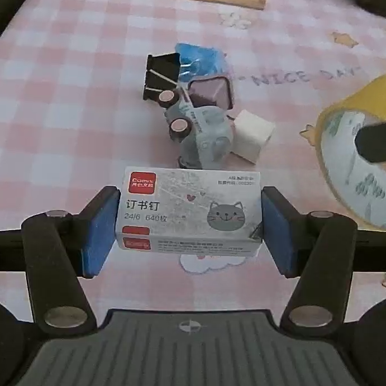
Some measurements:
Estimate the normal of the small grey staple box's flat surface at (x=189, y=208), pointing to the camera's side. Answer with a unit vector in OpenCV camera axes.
x=-0.03, y=-0.50, z=-0.87

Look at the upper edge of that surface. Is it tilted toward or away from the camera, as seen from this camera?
away

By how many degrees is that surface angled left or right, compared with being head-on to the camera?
2° left

